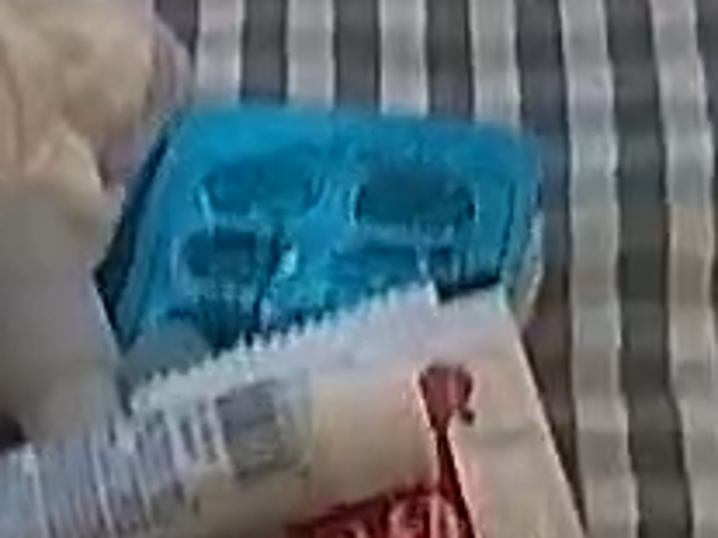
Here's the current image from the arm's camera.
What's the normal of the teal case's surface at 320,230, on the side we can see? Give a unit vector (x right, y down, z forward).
(-0.23, -0.42, -0.88)
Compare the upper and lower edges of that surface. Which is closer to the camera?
The lower edge
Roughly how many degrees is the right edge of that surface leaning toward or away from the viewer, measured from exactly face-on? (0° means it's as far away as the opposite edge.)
16° toward the viewer
